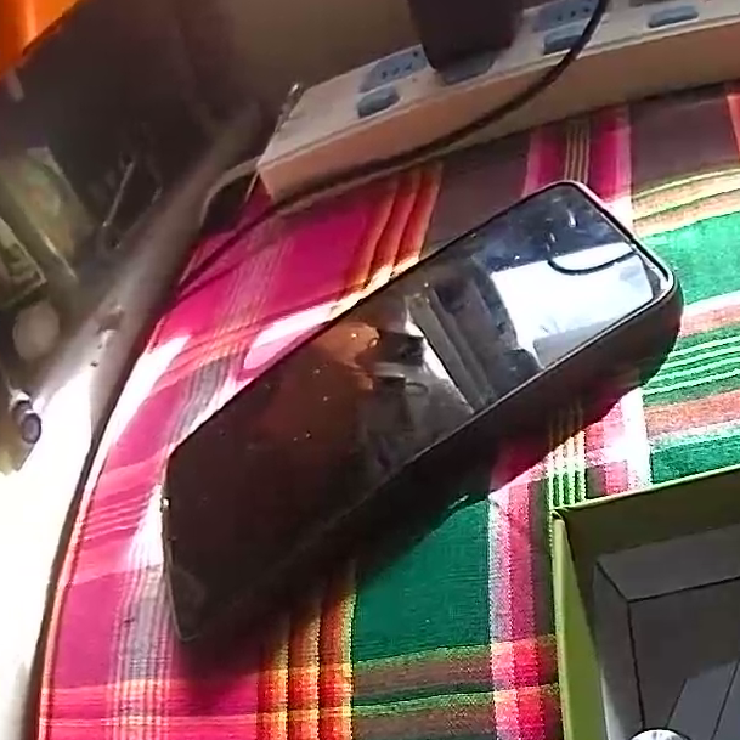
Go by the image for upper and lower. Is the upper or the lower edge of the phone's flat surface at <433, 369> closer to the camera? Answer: Lower
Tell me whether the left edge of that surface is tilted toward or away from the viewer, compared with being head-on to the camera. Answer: Away
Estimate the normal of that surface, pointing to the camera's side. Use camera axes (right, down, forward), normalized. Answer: [-0.51, -0.63, -0.58]
